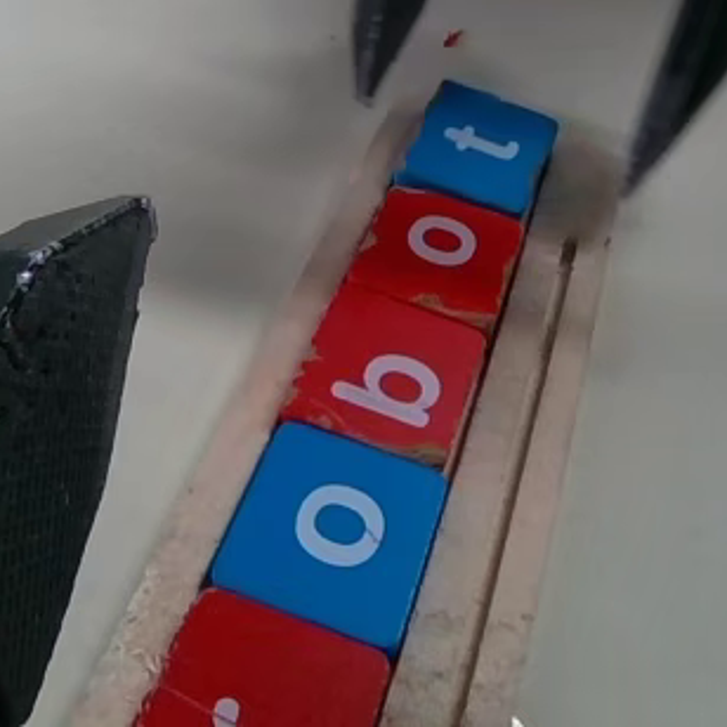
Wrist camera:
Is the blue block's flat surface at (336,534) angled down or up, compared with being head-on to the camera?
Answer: up
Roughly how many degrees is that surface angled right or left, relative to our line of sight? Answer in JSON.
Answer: {"direction": "right", "degrees": 3}
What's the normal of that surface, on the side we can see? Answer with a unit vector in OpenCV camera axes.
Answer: [0.07, -0.56, -0.83]
